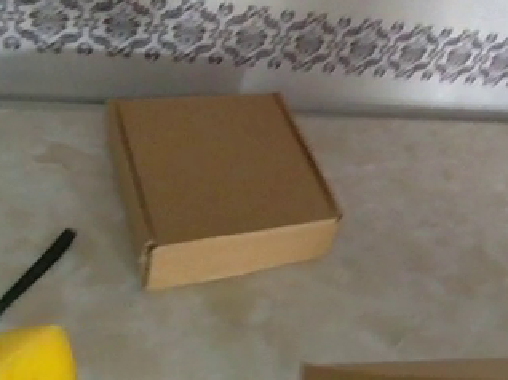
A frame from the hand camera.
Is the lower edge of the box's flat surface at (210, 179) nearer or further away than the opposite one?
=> Nearer
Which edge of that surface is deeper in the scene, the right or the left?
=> Right
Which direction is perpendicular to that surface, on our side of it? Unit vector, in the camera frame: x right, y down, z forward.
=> [0.20, -0.66, -0.73]
